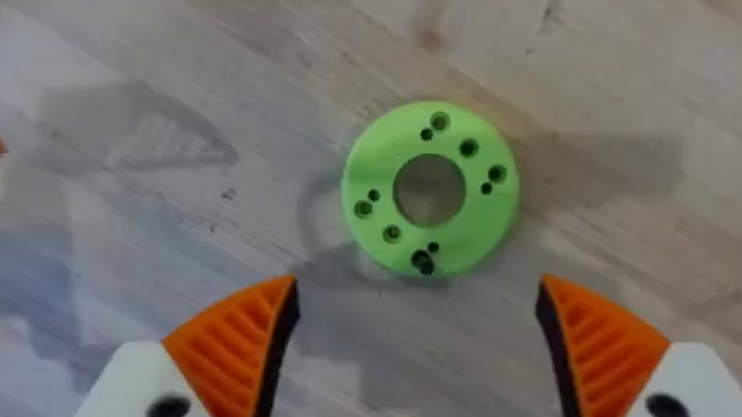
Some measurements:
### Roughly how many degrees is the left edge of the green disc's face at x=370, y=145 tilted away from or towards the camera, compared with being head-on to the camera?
4 deg away from the camera.

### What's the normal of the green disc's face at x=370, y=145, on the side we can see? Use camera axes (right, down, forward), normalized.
x=-0.08, y=0.09, z=-0.99

